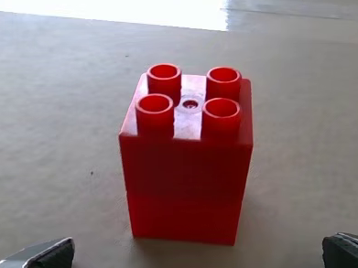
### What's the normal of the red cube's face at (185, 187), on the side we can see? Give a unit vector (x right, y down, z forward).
x=-0.08, y=0.53, z=-0.85

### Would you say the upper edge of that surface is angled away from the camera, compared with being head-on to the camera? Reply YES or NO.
NO

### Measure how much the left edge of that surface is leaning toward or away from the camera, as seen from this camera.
5° away

